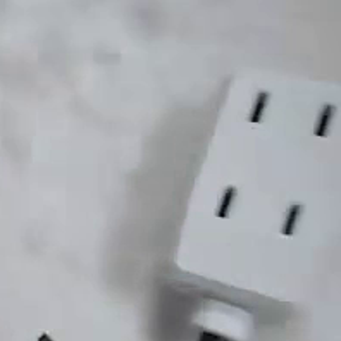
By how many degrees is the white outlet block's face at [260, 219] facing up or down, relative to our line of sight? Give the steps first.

Normal (right, down, forward): (-0.03, -0.27, -0.96)
Result: up by 13 degrees

